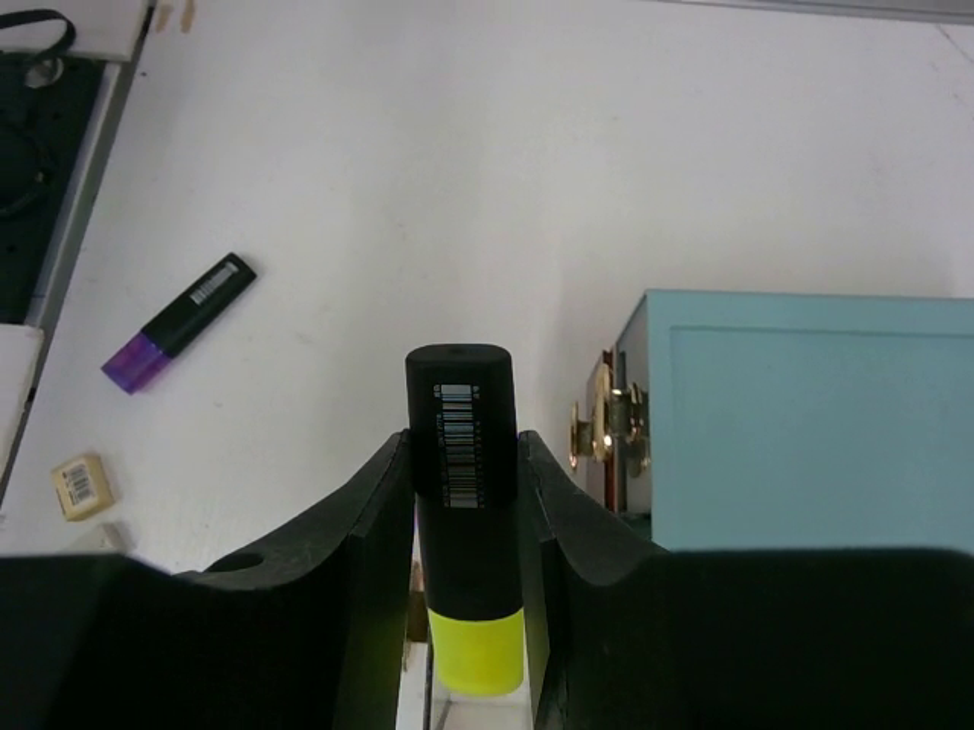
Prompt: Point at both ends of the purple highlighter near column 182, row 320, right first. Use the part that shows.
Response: column 246, row 264 and column 114, row 382

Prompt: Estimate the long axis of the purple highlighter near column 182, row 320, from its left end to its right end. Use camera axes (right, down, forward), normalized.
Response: (0.66, -0.71, 0.24)

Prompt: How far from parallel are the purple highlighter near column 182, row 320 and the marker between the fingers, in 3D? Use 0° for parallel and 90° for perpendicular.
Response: 57°.

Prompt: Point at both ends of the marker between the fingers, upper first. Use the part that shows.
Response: column 455, row 344 and column 481, row 696

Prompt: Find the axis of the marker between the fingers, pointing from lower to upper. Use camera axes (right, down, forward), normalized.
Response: (-0.05, -0.93, -0.36)

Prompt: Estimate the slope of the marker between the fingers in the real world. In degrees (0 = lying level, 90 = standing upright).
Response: 37°.

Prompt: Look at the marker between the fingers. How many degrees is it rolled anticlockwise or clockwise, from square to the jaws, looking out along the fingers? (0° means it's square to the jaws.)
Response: 2° anticlockwise.

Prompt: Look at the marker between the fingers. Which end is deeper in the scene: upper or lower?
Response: Lower.

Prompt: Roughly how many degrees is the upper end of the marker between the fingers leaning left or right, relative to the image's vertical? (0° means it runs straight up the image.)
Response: 4° left.

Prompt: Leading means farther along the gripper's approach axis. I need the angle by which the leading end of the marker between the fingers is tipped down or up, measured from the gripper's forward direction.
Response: 62° up.

